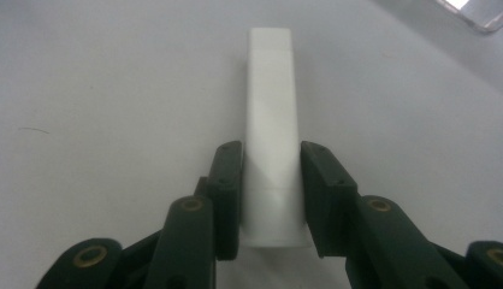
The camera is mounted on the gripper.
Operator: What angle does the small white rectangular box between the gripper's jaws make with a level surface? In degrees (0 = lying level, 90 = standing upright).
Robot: 4 deg
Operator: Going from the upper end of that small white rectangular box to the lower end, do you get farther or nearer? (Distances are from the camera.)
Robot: nearer
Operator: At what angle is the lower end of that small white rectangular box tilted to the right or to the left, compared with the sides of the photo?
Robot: 1 deg to the right
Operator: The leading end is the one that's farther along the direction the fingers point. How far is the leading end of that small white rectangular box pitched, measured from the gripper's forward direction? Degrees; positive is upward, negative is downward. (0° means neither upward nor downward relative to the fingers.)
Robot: 52
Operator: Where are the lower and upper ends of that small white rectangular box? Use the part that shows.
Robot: (x=273, y=247) and (x=271, y=27)
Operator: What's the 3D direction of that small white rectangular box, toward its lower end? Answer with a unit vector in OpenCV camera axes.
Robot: (-0.02, 0.94, -0.34)
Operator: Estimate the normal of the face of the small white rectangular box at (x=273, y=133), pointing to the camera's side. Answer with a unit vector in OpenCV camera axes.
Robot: (0.03, -0.34, -0.94)
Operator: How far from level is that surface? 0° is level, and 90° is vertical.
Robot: 4 deg
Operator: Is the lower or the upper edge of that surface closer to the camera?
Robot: the lower edge
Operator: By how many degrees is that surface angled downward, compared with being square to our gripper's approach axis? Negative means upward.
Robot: -38
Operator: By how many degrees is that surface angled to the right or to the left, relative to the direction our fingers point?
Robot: 1 deg to the right
